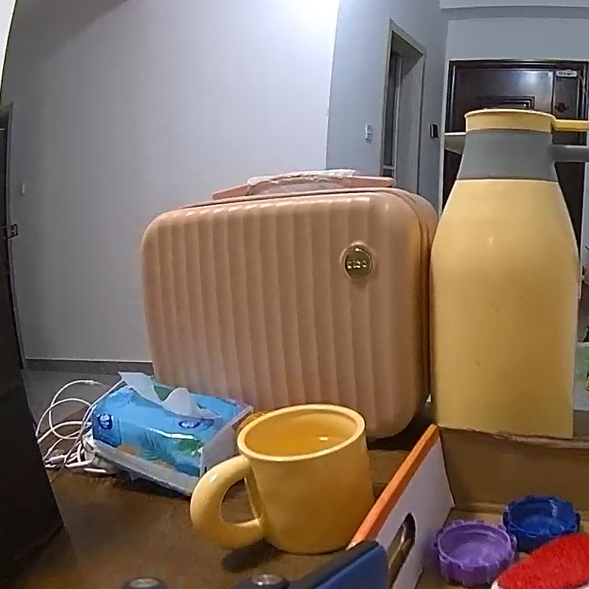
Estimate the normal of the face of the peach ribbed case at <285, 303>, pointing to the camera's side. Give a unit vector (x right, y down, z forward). x=-0.42, y=0.17, z=-0.89
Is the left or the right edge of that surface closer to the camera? The right edge
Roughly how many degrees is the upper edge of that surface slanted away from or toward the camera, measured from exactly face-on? Toward the camera by 12 degrees
